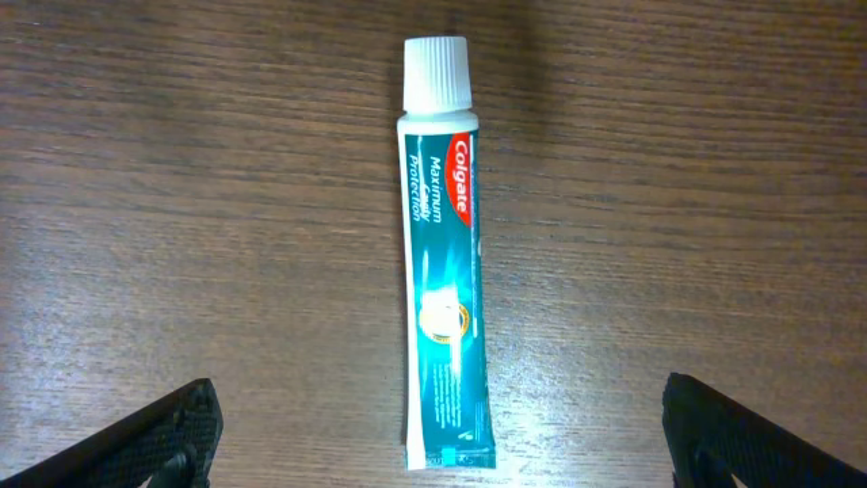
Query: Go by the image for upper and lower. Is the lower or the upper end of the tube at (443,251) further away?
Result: lower
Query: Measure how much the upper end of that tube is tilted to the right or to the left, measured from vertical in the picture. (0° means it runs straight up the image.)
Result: 3° left
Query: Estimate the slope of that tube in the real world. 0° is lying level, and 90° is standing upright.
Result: 4°
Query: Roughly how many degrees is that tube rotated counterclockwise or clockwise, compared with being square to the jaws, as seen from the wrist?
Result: 3° CCW
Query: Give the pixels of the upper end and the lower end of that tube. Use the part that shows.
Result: (432,37) and (453,468)
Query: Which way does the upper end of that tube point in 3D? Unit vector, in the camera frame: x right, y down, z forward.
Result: [-0.05, -0.93, -0.36]
